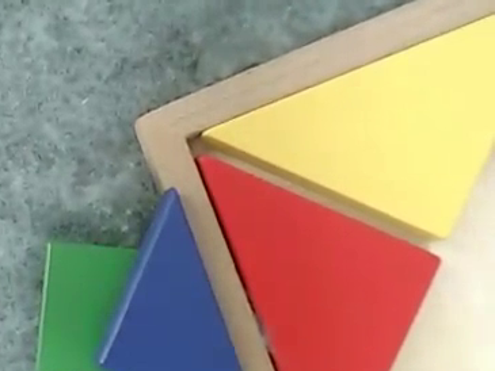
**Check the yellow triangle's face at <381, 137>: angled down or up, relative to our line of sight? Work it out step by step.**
Normal (right, down, forward): (0.19, -0.08, -0.98)
Result: up

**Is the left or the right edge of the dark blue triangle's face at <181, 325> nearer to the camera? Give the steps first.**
Normal (right, down, forward): (0.38, -0.20, -0.90)
Result: left

